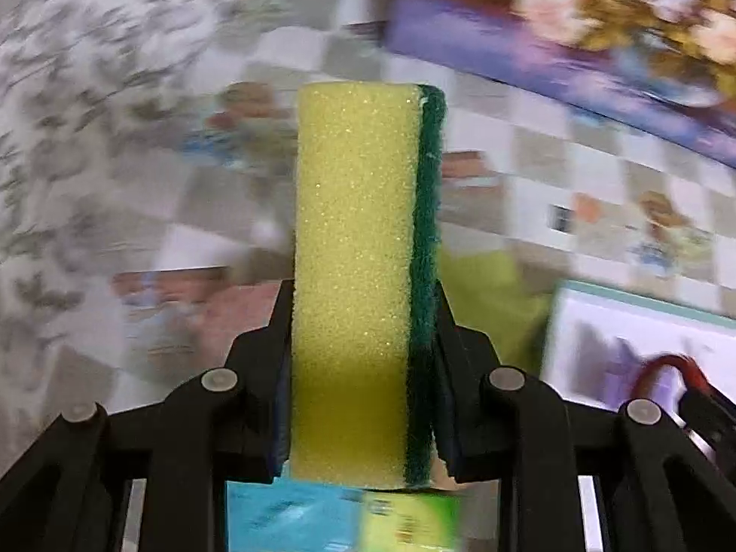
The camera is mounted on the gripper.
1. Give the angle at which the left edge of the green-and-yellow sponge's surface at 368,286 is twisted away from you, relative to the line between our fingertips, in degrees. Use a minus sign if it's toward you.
4
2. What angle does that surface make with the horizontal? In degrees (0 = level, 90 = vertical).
26°
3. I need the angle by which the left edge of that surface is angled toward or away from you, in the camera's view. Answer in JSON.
{"direction": "away", "degrees": 1}
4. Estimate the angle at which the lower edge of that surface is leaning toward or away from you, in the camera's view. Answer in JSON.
{"direction": "away", "degrees": 7}
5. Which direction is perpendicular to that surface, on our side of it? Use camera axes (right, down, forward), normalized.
(-0.03, 0.10, -0.99)
